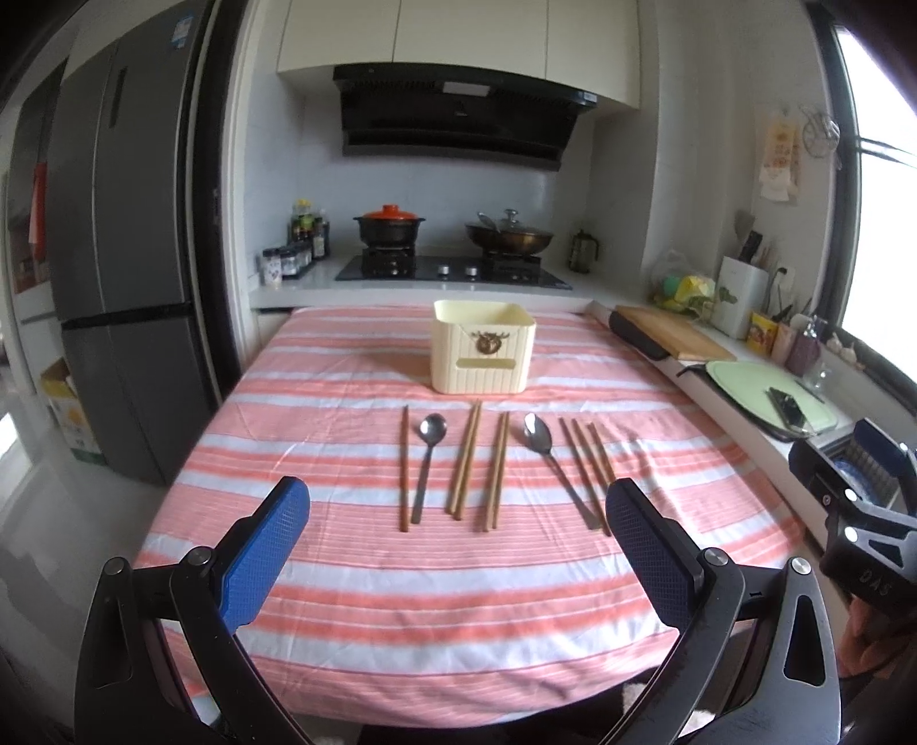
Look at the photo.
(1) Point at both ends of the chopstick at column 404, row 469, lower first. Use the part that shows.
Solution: column 404, row 532 and column 405, row 405
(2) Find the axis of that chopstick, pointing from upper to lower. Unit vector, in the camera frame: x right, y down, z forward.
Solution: [0.11, 0.47, -0.87]
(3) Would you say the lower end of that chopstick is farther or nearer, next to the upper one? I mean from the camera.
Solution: nearer
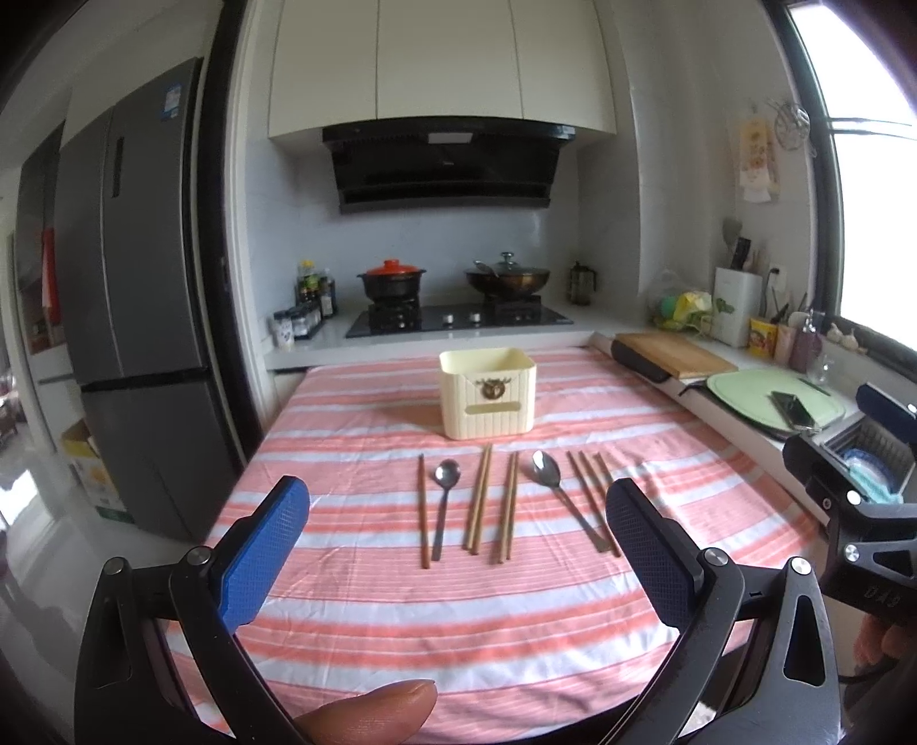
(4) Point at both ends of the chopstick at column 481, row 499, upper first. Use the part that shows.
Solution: column 488, row 444 and column 474, row 555
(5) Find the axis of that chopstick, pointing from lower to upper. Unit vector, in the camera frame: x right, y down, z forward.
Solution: [0.14, -0.37, 0.92]
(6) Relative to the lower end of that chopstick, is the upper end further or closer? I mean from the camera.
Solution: further
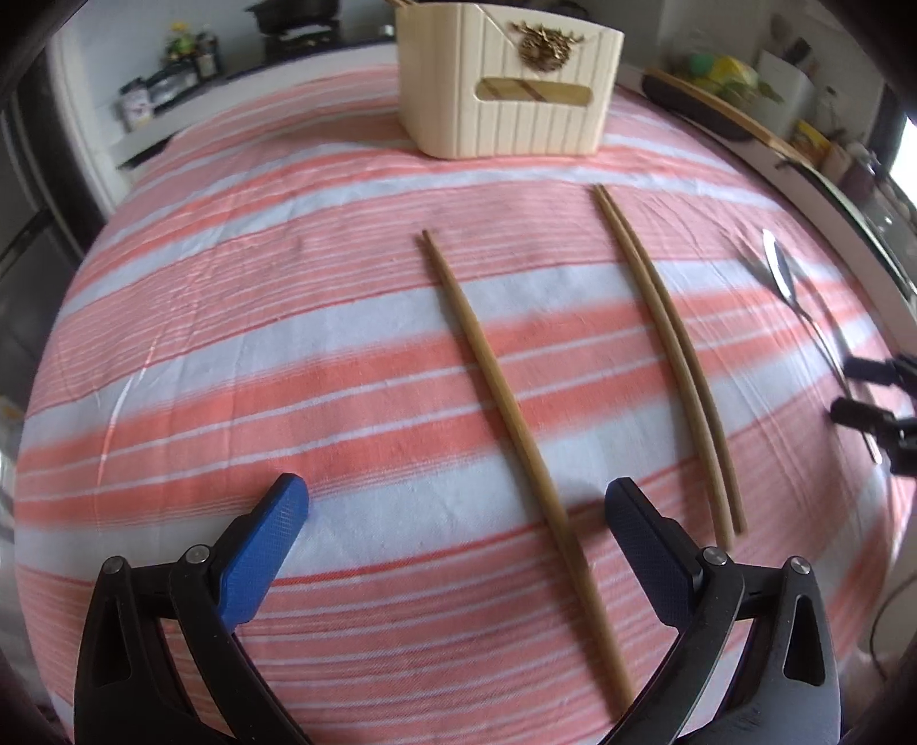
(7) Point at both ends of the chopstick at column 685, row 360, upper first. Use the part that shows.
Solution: column 594, row 187 and column 733, row 549
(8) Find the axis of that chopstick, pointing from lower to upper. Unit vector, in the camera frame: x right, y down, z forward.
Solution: [-0.03, -0.85, 0.53]
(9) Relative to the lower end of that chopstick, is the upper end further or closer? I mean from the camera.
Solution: further
